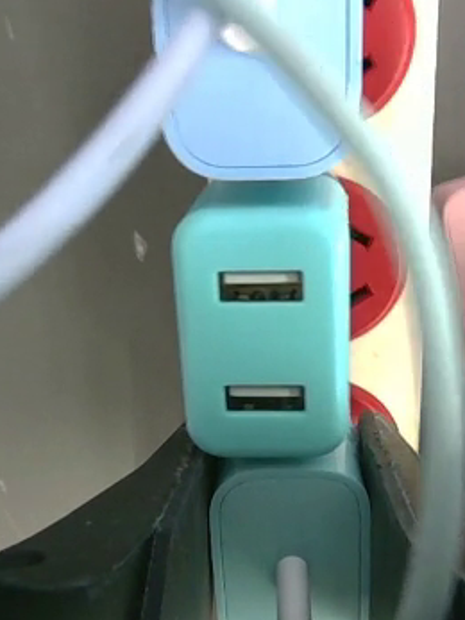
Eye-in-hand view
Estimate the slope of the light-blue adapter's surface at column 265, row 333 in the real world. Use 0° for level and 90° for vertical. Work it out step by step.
Normal (right, down, forward): [-0.07, 0.24, -0.97]
Up: [0.50, 0.10, -0.86]
Result: 34°
